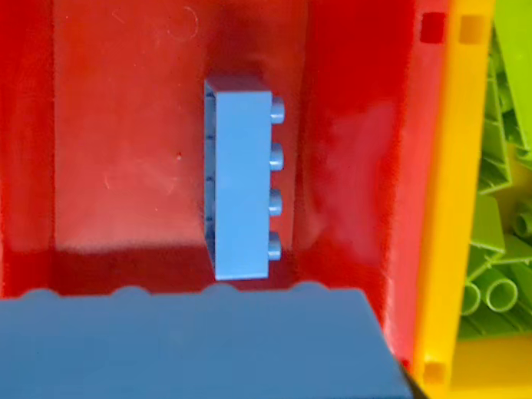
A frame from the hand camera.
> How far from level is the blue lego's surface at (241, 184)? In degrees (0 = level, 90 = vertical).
1°.
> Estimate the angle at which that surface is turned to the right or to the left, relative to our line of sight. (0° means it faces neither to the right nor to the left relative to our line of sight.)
13° right.
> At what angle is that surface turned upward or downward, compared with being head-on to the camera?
19° down.
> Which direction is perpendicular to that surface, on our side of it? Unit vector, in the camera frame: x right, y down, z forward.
[0.25, 0.34, -0.91]
